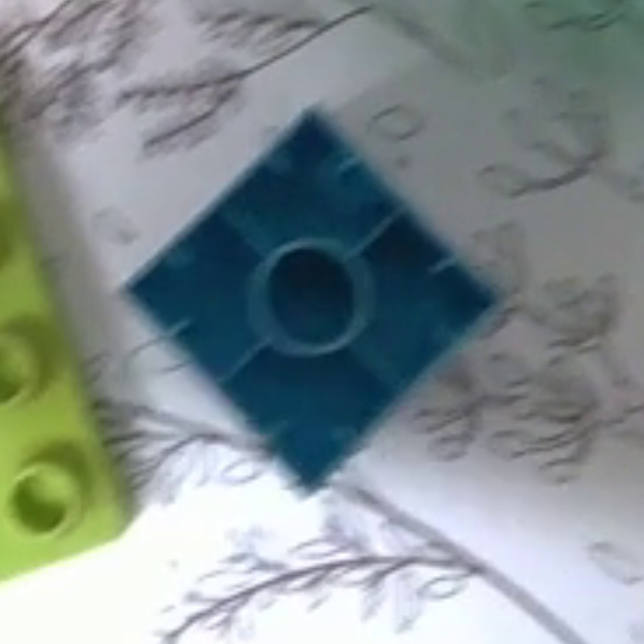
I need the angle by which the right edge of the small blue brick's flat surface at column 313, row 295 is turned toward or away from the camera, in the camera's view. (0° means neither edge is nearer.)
2 degrees toward the camera
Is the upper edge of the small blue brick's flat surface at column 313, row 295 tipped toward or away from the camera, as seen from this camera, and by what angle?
3 degrees toward the camera
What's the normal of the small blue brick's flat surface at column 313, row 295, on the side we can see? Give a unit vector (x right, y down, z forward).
[-0.03, 0.08, -1.00]
